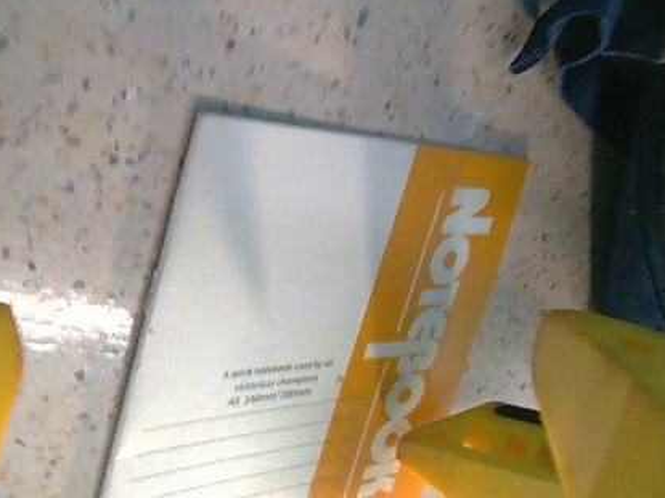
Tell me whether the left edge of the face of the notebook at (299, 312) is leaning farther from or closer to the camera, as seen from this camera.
closer to the camera
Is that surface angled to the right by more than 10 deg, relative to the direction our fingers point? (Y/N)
Y
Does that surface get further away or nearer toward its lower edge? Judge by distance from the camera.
further away
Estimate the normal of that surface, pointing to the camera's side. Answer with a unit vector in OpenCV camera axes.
x=0.59, y=0.40, z=-0.70
